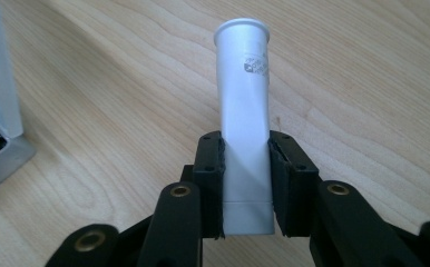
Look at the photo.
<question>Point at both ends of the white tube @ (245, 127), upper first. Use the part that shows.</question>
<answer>(241, 18) and (248, 234)</answer>
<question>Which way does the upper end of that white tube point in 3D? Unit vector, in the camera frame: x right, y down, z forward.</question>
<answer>(-0.03, -1.00, 0.02)</answer>
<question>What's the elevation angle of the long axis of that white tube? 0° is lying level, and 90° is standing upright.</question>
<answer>17 degrees</answer>
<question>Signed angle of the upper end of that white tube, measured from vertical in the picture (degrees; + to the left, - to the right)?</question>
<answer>2</answer>
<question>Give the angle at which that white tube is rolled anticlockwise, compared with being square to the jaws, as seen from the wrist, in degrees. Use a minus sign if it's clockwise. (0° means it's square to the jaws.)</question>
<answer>2</answer>
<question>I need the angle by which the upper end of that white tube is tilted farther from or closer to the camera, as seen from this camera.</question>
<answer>3 degrees farther</answer>
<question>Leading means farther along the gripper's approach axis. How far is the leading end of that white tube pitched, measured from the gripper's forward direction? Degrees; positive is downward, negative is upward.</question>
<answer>-72</answer>
